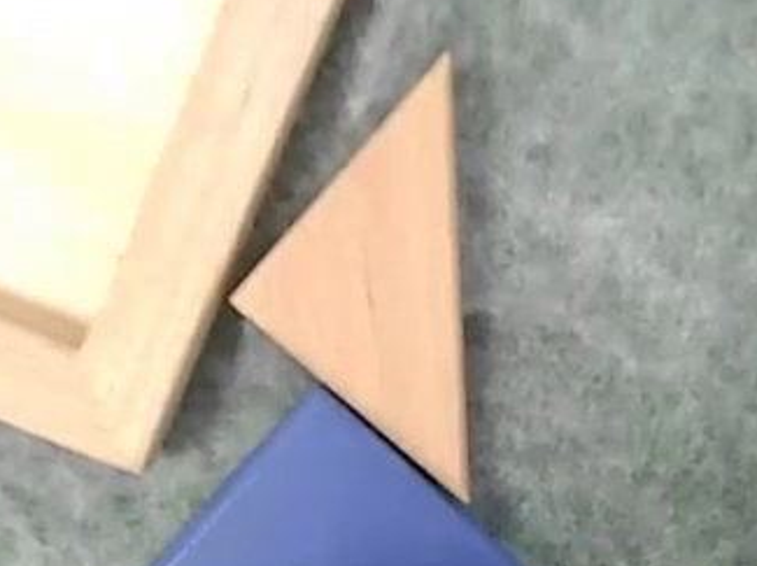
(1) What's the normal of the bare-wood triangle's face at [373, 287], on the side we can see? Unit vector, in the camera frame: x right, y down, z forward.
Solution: (0.10, -0.06, -0.99)
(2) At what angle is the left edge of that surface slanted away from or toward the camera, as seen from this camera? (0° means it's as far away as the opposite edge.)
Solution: 6 degrees toward
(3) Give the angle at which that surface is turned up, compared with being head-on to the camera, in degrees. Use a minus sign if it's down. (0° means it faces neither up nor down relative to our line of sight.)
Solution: 3
